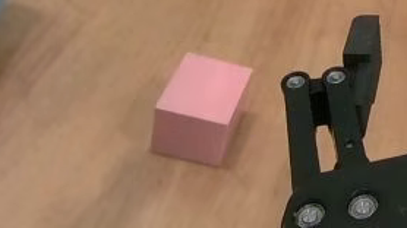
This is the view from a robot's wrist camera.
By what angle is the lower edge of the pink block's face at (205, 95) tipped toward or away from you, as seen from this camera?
toward me by 37 degrees
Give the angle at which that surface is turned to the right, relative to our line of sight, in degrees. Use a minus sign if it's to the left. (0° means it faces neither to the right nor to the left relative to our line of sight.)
4
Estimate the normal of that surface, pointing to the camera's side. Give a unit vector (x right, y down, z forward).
[0.05, -0.58, -0.81]
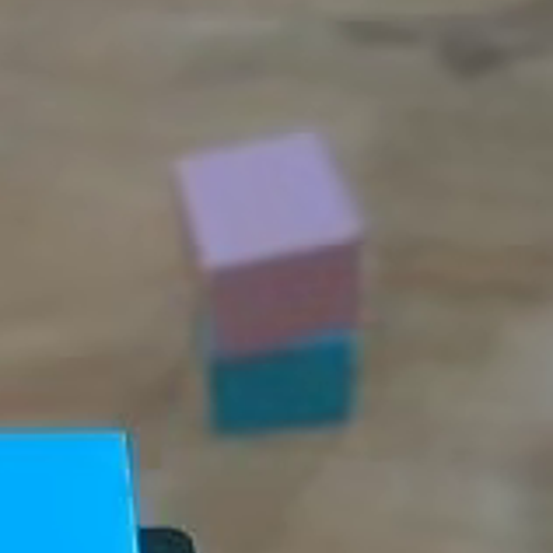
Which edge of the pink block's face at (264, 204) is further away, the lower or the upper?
the upper edge
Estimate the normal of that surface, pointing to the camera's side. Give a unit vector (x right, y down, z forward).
[-0.03, -0.62, -0.78]
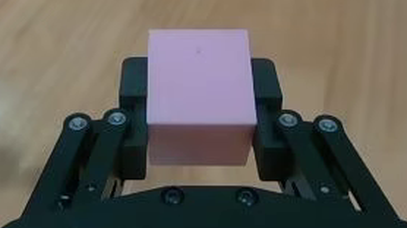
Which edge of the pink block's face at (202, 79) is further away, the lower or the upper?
the upper edge
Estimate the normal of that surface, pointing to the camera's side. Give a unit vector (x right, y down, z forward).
[0.06, -0.42, -0.90]
